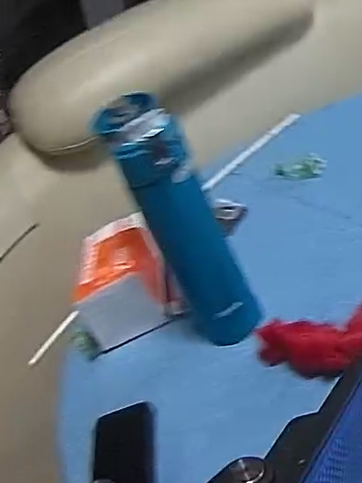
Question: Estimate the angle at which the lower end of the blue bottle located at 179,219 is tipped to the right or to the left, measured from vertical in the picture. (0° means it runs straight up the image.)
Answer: 24 degrees right.

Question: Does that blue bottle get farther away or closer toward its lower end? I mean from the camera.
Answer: Farther away.

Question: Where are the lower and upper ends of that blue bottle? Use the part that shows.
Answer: 241,339 and 130,92

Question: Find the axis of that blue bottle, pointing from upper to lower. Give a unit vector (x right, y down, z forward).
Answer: (0.41, 0.79, 0.46)

